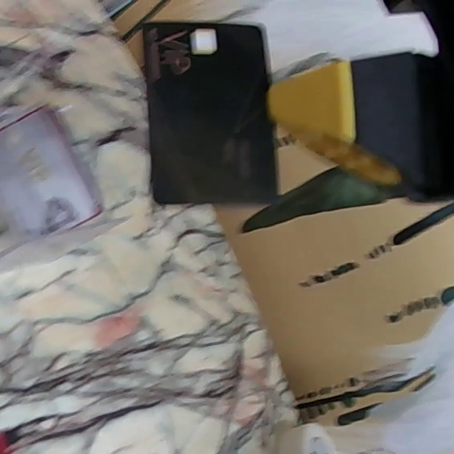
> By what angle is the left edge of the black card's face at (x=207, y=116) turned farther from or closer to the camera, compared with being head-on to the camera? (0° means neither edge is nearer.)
closer by 6 deg
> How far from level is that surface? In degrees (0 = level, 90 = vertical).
61 deg
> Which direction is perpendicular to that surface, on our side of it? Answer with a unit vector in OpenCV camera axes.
[0.14, -0.05, -0.99]
